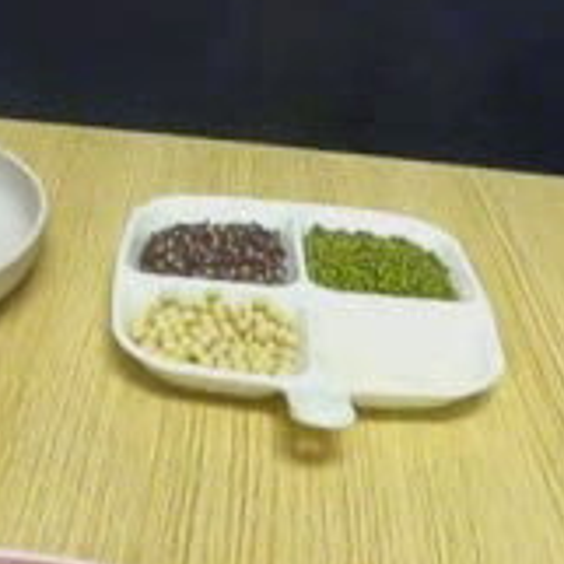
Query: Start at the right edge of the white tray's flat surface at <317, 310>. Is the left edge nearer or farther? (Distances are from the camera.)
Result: Nearer
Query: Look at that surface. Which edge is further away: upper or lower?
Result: The upper edge
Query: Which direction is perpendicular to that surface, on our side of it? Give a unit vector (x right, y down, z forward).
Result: [0.13, -0.87, -0.48]
